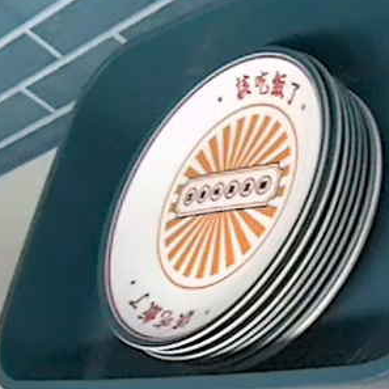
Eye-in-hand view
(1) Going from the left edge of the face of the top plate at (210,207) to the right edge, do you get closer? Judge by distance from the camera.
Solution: Yes
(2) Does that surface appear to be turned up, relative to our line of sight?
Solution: Yes
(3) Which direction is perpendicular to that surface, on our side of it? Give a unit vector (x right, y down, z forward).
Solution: x=-0.69, y=-0.46, z=-0.56
